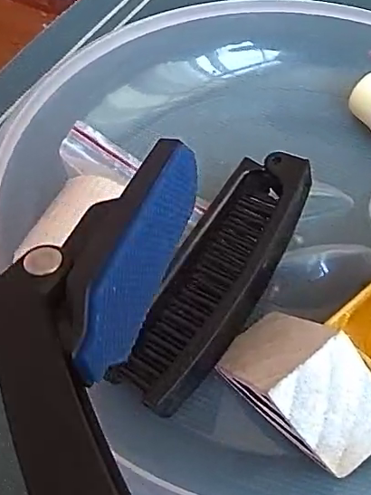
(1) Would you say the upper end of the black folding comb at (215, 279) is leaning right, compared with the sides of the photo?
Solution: Yes.
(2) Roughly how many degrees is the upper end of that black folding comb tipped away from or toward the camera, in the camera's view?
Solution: 18 degrees away.
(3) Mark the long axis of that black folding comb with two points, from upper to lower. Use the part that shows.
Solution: (290, 150) and (142, 405)
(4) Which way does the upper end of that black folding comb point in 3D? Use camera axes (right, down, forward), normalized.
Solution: [0.51, -0.80, 0.31]
